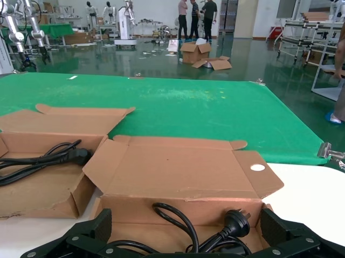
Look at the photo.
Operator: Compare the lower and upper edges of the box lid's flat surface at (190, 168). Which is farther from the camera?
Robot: The upper edge.
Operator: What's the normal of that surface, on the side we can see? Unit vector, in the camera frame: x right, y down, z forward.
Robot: x=0.01, y=-0.93, z=-0.37
